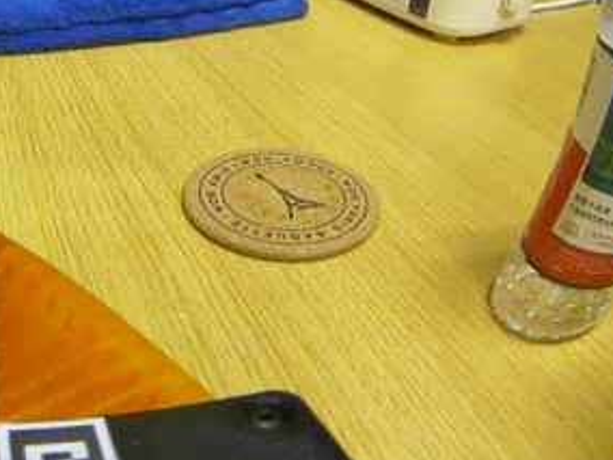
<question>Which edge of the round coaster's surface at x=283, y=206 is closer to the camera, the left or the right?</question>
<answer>Left</answer>
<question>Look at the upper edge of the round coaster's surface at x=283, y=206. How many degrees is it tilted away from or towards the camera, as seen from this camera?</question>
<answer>56° away</answer>
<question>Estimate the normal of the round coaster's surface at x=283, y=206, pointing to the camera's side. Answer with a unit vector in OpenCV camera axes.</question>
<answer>[0.15, -0.79, -0.59]</answer>
